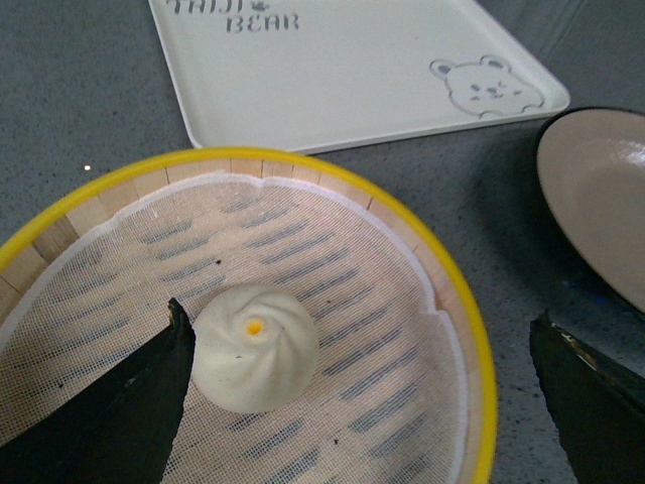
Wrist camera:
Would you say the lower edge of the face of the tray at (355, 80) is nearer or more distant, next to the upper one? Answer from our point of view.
Nearer.
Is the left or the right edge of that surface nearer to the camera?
The left edge.
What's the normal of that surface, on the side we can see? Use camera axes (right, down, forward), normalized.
x=0.16, y=-0.58, z=-0.80
